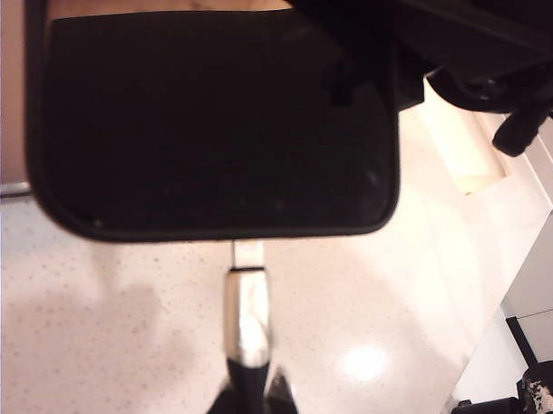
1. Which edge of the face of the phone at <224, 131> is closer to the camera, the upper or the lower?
the lower edge
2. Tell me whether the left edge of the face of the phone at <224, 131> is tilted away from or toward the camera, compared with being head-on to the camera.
toward the camera
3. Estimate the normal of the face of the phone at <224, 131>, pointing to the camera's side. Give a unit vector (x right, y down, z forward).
x=0.45, y=-0.11, z=-0.88
